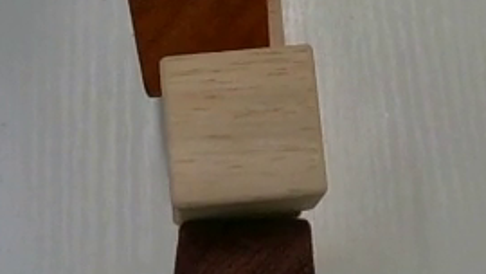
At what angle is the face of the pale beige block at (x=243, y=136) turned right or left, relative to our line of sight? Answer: 2° left
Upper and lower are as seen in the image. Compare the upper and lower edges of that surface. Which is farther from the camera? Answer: upper
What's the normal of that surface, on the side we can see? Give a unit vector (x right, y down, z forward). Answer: (-0.03, -0.21, -0.98)
